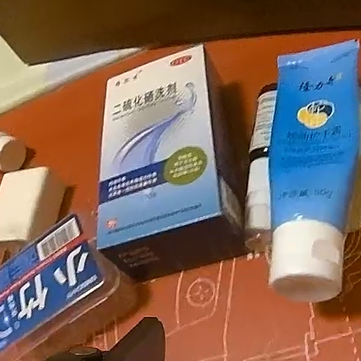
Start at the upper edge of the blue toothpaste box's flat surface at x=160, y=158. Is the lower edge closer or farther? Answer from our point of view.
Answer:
closer
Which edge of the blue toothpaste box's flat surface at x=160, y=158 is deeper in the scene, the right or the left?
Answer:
left
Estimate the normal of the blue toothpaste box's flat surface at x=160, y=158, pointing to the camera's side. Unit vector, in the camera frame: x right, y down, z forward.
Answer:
[-0.41, -0.53, -0.75]
